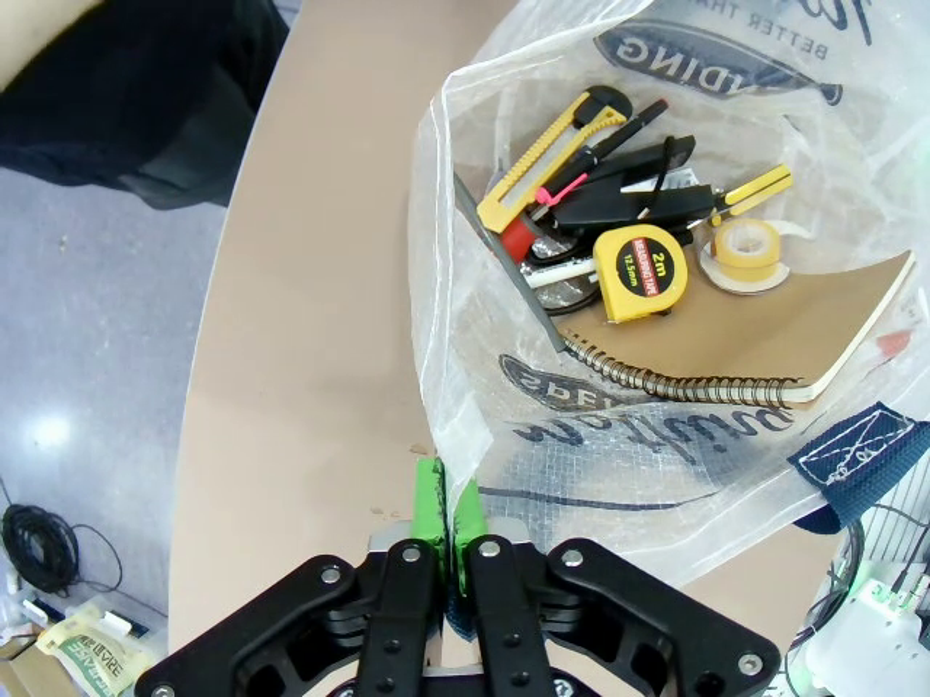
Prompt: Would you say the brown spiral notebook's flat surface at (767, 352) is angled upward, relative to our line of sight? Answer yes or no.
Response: yes

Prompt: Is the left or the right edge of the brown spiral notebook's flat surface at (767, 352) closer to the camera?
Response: right

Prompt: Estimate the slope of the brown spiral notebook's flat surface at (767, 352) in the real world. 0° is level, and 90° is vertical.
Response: 85 degrees

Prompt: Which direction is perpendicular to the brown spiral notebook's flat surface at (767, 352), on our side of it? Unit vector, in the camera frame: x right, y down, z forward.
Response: [-0.48, -0.86, -0.16]

